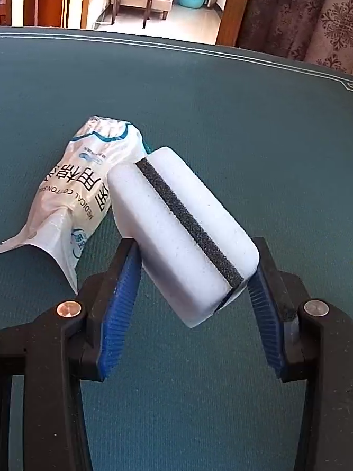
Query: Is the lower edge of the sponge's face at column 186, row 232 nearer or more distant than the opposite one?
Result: nearer
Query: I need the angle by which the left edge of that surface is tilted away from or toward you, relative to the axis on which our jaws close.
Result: toward me by 2°
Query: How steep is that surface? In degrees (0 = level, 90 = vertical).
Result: 16°
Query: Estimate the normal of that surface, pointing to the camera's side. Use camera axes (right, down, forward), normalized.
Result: [-0.01, -0.37, -0.93]
